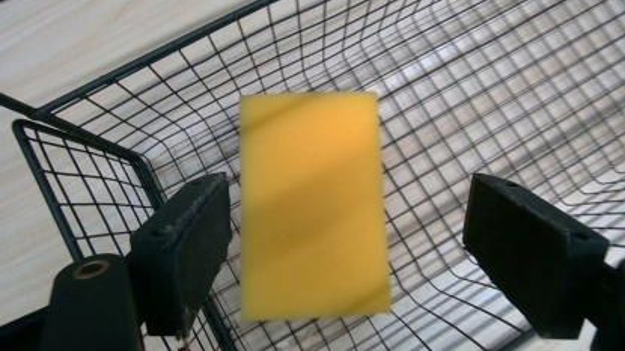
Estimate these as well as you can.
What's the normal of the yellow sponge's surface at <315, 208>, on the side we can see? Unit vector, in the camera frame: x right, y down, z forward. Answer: (-0.02, -0.16, -0.99)
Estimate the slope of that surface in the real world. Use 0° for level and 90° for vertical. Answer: 2°
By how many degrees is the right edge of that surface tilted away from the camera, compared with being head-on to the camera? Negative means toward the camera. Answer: -1
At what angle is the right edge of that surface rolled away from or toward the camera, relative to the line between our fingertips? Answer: 0°
